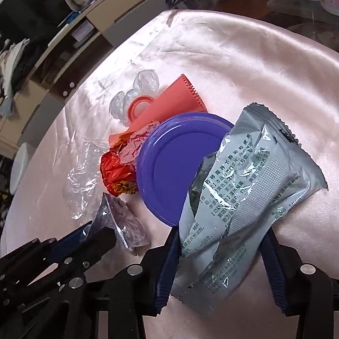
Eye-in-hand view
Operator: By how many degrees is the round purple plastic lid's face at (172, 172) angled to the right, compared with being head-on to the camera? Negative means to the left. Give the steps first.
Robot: Normal (right, down, forward): (-0.09, 0.04, -1.00)
Result: -4
